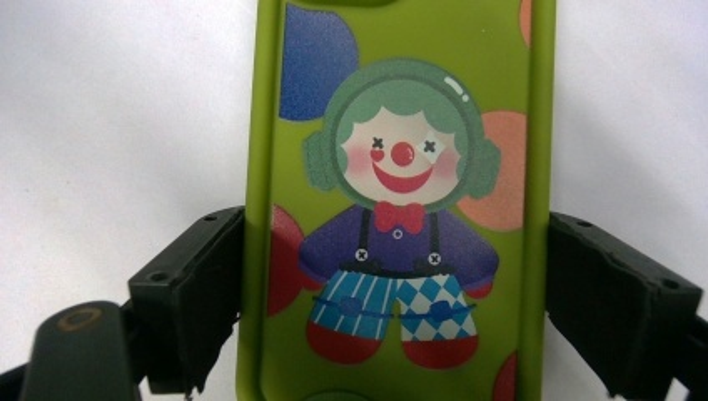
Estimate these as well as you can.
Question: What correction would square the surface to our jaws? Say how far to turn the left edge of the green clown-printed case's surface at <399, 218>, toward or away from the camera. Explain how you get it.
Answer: Normal (right, down, forward): (-0.02, -0.04, -1.00)
Line between the fingertips: (1.00, 0.01, 0.01)
Result: Turn it toward the camera by 1 deg

